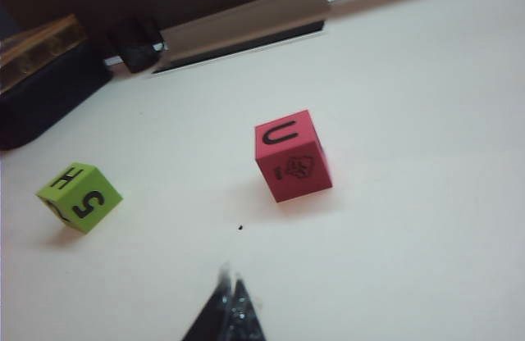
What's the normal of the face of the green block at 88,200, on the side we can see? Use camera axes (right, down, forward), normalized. [0.77, 0.11, -0.62]
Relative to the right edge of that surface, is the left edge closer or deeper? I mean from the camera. closer
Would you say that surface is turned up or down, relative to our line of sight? down
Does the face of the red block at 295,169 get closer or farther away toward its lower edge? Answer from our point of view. farther away
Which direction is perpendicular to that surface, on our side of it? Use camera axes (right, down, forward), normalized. [0.00, 0.62, -0.79]
